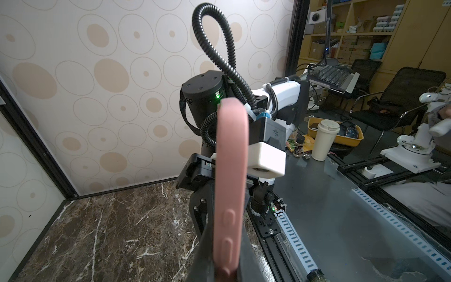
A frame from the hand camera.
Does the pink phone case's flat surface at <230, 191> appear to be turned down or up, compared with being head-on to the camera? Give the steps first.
Normal (right, down, forward): [-0.02, 0.23, -0.97]
Result: down
